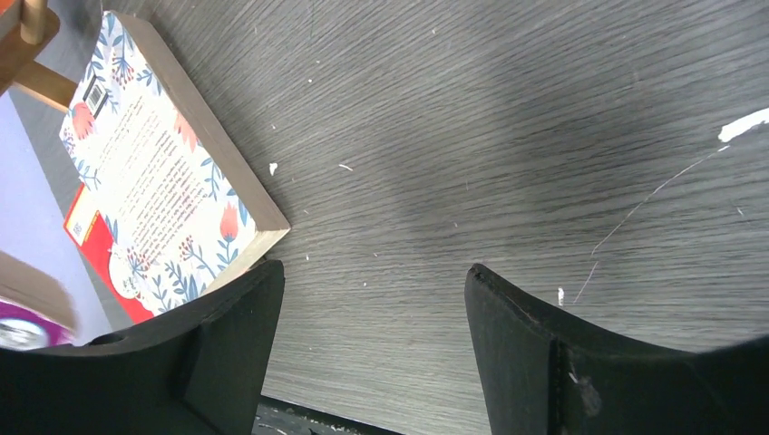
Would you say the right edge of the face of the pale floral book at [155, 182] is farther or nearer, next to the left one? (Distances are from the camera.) nearer
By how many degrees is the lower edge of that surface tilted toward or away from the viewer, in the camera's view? 5° away
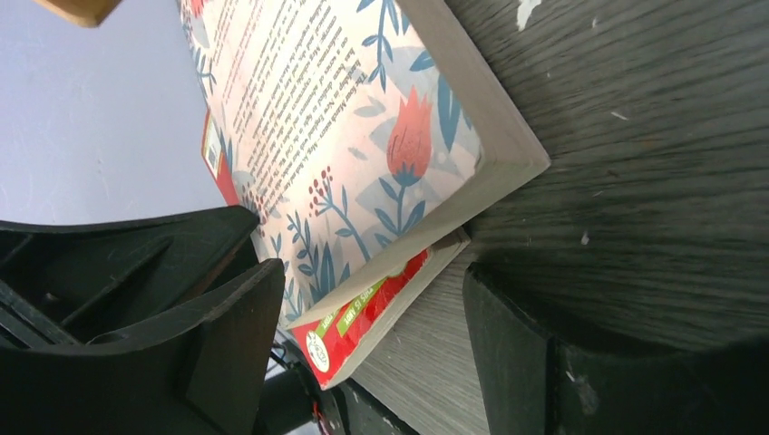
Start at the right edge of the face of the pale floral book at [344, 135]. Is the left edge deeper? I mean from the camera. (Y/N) Y
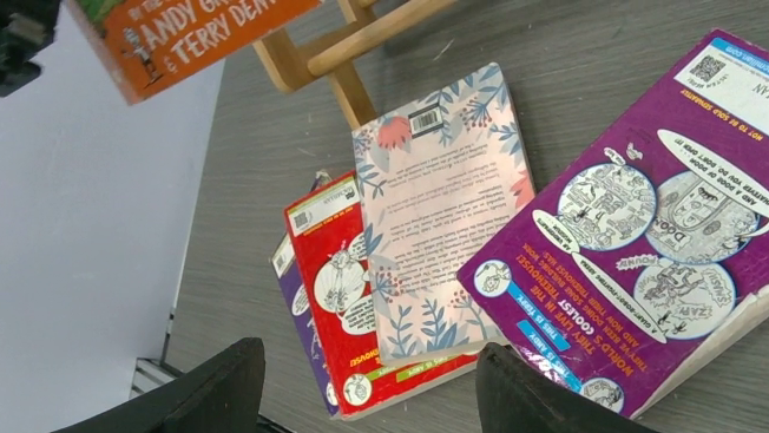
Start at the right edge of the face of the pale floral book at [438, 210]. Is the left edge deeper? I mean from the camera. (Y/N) Y
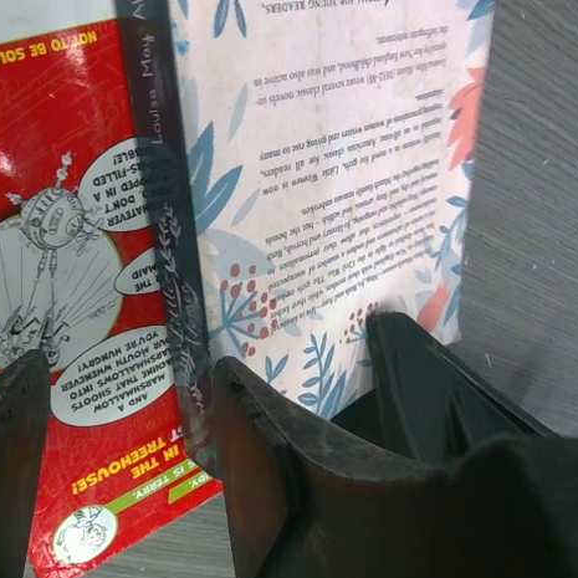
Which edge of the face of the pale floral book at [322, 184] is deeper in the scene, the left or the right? right
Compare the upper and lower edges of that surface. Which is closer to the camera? upper
